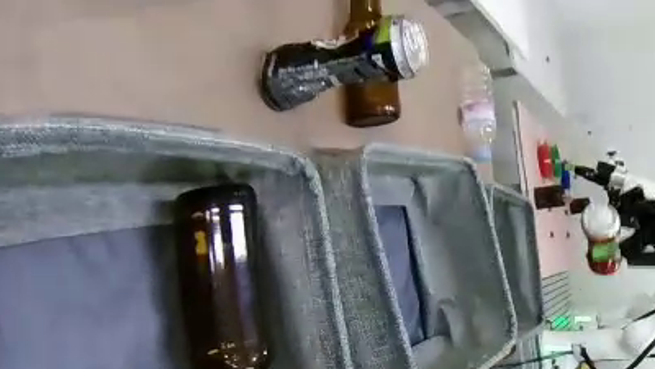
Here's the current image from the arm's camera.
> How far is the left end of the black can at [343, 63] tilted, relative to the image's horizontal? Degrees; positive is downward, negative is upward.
16
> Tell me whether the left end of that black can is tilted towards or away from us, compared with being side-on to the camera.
away from us
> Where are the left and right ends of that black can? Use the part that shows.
[260, 88] and [427, 42]
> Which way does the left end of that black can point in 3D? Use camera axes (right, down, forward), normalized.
[-0.86, 0.17, 0.47]
